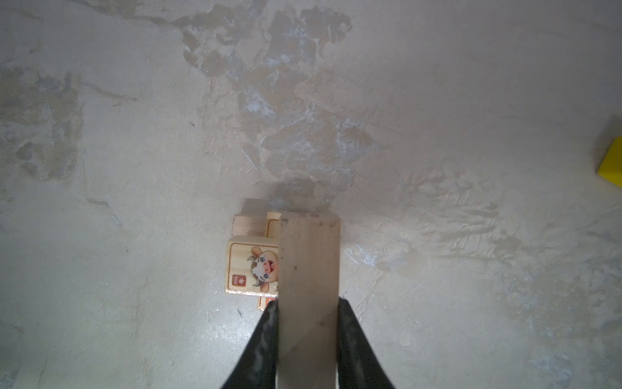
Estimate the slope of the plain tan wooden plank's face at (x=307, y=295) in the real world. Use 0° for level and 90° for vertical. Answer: 5°
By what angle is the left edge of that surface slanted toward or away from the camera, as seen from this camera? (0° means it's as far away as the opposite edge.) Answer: Toward by 1°
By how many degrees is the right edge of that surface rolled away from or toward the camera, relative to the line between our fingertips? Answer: 0°
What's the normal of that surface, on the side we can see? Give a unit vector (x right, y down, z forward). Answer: (0.03, -0.04, -1.00)
